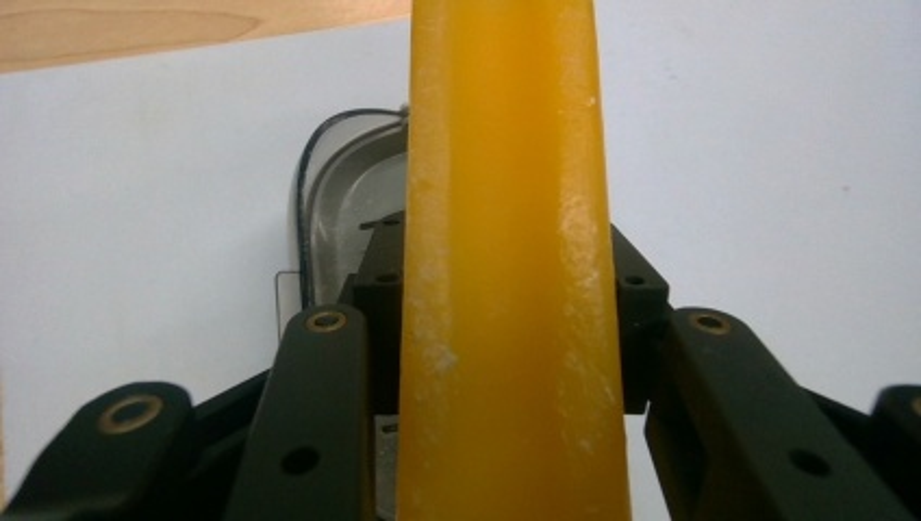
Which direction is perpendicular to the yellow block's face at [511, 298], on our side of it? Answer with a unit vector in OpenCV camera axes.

(-0.01, -0.21, -0.98)

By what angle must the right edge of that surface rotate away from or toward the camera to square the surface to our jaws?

turn it away from the camera by 1 degree

